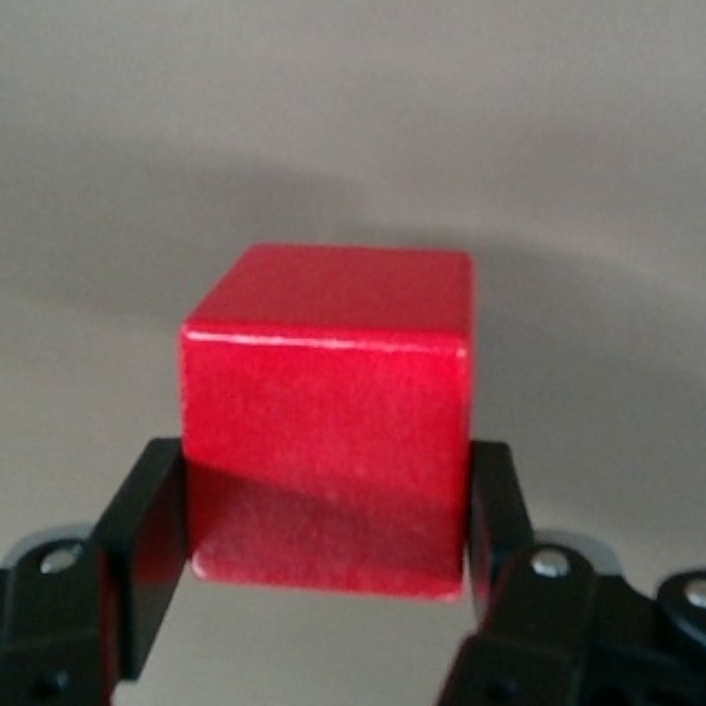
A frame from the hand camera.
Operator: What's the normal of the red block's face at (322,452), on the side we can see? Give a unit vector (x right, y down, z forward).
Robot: x=-0.14, y=0.34, z=-0.93
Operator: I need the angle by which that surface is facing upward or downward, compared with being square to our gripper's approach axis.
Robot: downward by 2 degrees
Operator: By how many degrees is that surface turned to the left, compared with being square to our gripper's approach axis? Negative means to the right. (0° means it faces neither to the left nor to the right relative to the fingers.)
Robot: 6
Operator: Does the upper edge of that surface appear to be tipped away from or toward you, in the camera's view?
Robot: toward me
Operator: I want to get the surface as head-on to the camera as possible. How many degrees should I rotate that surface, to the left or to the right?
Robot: turn it to the right by 11 degrees
